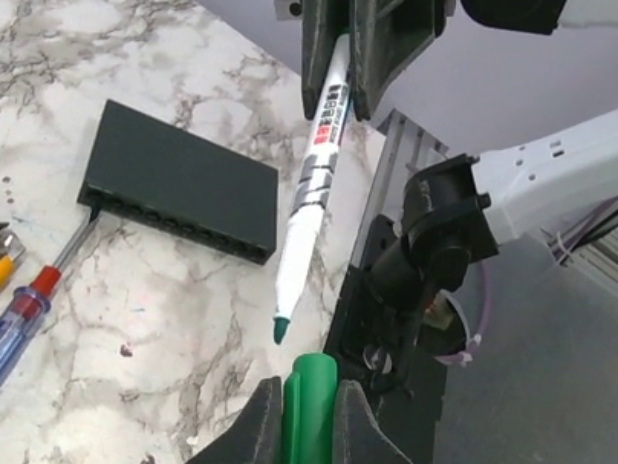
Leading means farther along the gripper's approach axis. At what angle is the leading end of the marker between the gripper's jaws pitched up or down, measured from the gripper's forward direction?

Up by 8 degrees.

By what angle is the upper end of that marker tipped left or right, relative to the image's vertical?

Right by 14 degrees.

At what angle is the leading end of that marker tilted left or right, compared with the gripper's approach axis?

Right by 9 degrees.

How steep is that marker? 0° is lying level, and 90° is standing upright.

9 degrees.

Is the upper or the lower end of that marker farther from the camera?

The upper end.

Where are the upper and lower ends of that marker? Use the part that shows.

(350, 35) and (276, 343)

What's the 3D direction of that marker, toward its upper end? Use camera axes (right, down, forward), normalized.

[0.18, -0.76, 0.62]

